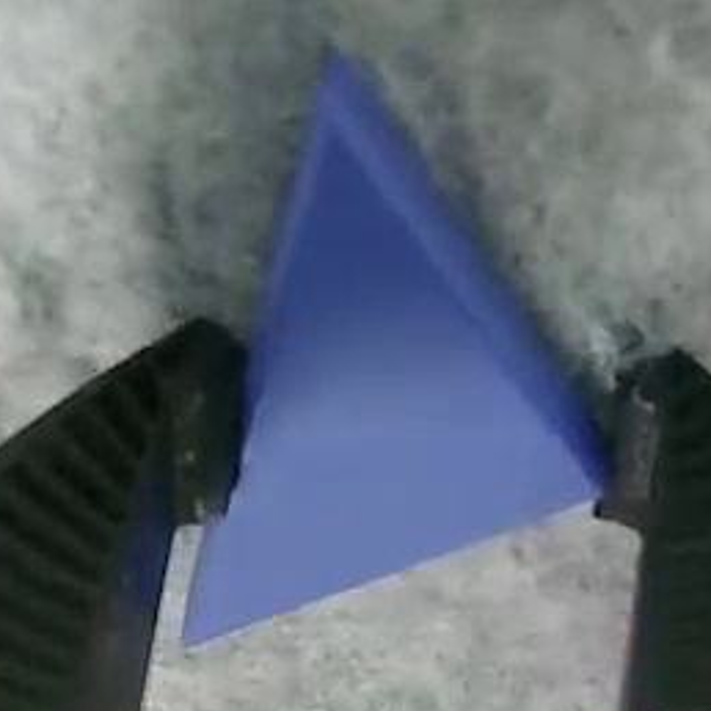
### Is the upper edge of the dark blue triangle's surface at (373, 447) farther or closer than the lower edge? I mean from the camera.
Closer

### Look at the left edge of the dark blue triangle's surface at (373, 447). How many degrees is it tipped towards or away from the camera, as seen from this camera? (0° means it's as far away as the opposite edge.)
5 deg away

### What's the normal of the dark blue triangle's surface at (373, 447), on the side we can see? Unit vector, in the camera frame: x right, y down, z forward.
[-0.07, 0.67, -0.74]

